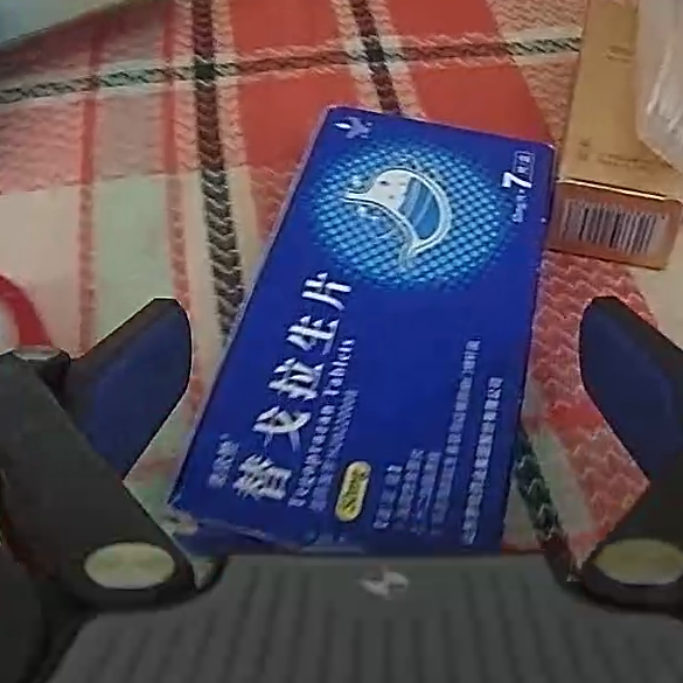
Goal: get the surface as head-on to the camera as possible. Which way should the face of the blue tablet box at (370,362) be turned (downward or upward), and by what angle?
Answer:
turn it 33° downward
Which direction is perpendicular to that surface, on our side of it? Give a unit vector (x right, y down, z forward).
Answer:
[0.03, -0.57, -0.82]
